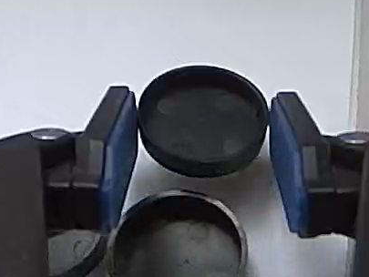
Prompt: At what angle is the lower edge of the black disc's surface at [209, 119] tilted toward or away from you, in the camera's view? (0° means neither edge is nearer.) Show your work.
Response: Normal (right, down, forward): [-0.04, -0.22, -0.97]
Result: 14 degrees toward.

